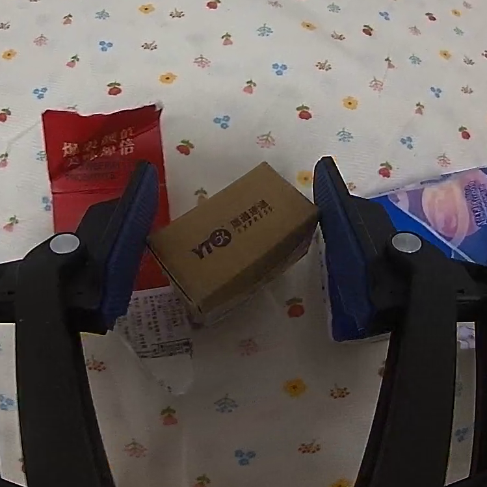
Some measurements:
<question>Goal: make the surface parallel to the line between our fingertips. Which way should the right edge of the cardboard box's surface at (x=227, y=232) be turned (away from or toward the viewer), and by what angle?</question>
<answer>turn it 2° away from the viewer</answer>
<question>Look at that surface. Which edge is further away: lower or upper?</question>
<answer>upper</answer>
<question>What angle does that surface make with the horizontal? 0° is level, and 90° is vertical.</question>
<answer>9°</answer>
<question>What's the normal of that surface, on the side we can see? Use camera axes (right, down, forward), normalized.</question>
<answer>[-0.01, -0.35, -0.94]</answer>
